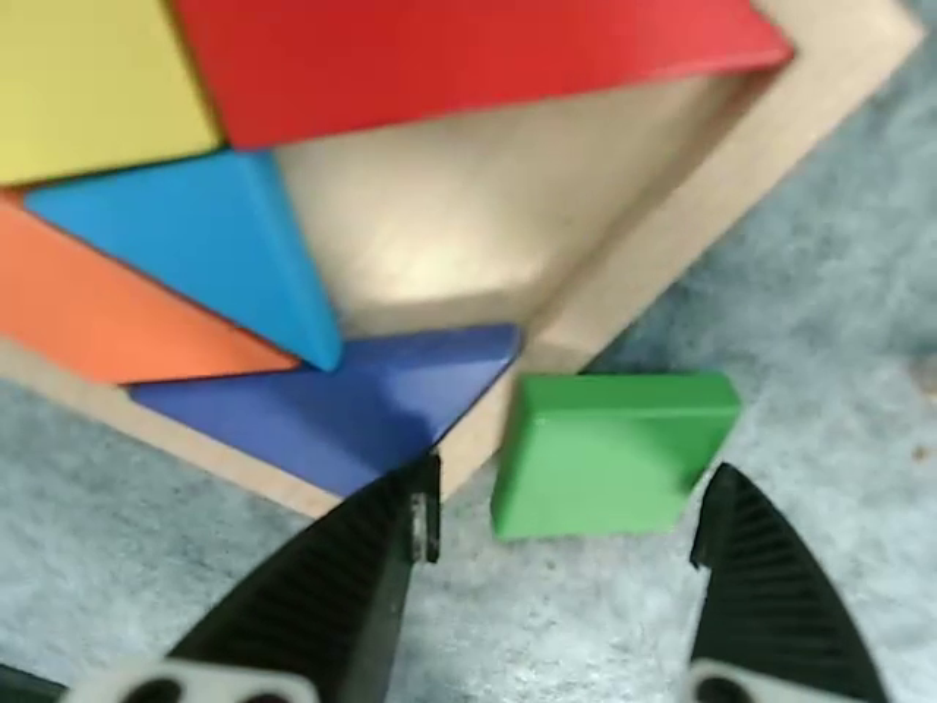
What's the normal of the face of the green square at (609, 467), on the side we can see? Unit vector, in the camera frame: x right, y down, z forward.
x=0.09, y=0.65, z=-0.75
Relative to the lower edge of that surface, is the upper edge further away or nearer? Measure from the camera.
nearer
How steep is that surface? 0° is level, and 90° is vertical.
11°
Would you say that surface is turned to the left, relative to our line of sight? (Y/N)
N
